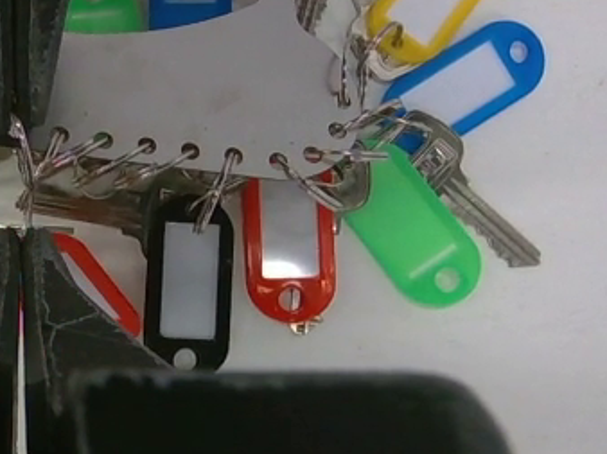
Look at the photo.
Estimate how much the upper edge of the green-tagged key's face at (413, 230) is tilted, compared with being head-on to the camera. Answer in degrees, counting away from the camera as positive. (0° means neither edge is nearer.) -2
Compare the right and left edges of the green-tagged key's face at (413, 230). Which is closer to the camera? Left.
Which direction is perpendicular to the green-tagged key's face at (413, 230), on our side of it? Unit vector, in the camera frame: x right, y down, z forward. (0.28, 0.03, -0.96)
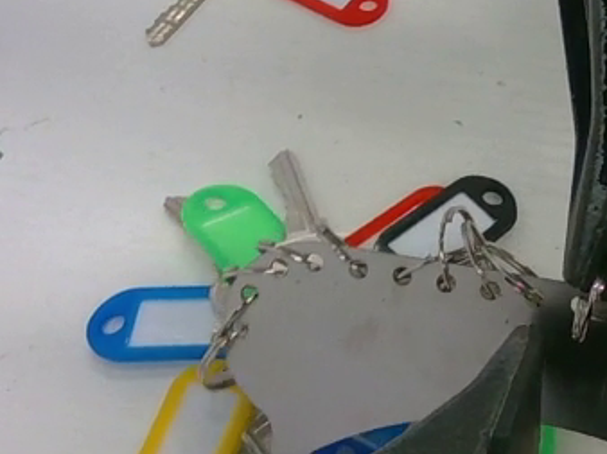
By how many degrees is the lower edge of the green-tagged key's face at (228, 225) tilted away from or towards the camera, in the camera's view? 30 degrees towards.
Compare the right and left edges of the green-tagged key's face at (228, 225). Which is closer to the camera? Right.
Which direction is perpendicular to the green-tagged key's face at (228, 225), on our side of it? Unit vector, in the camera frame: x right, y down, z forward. (-0.13, -0.49, -0.86)
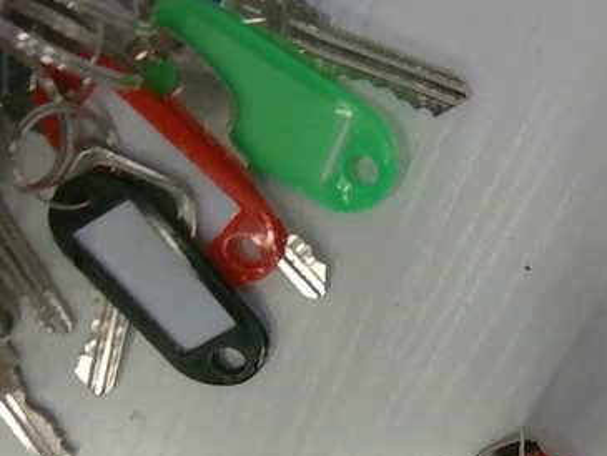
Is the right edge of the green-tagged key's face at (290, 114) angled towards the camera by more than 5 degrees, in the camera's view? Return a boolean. True
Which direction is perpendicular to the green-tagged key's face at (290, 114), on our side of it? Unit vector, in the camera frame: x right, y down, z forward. (-0.28, 0.25, -0.93)
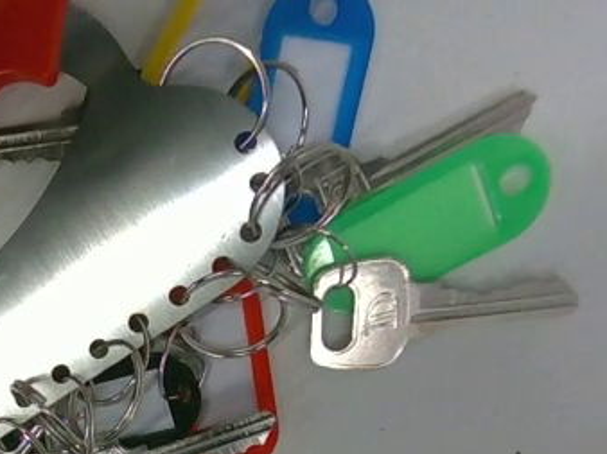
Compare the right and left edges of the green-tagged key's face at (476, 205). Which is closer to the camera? Left.
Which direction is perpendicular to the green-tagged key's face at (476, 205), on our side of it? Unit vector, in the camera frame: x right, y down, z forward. (0.29, 0.04, -0.96)
